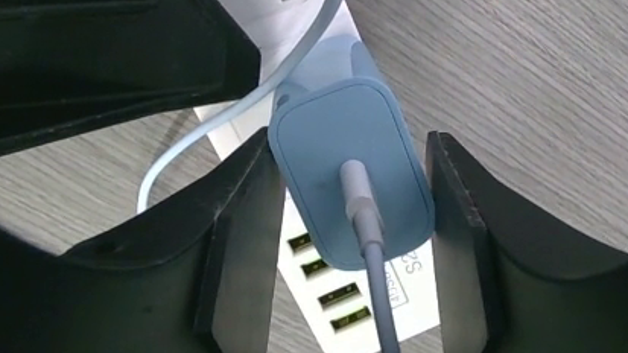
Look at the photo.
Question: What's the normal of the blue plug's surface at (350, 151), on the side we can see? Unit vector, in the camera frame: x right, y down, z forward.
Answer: x=0.00, y=0.35, z=-0.94

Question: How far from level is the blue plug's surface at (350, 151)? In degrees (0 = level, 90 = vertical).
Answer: 5°.

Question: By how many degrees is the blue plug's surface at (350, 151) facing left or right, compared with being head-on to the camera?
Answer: 4° right.

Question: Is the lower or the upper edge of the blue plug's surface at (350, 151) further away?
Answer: Lower.

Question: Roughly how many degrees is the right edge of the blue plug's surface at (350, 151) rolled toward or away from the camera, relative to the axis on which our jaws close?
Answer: 5° away.

